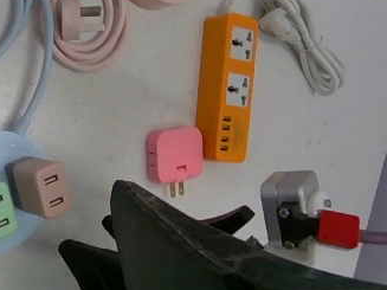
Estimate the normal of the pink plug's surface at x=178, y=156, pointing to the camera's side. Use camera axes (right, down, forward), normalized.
[0.74, 0.08, -0.67]

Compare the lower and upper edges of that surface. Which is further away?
Lower.

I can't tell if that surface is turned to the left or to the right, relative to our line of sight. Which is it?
Right.

